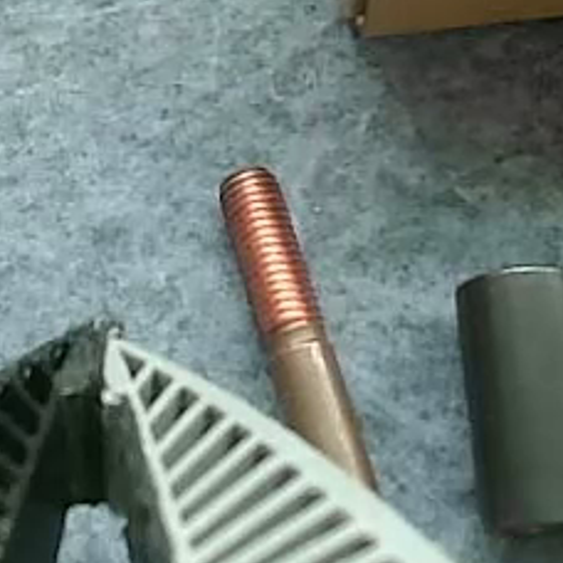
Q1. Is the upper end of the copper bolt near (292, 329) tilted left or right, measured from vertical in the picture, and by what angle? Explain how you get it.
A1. Ends: upper (236, 171); lower (350, 495)
Result: left by 19°

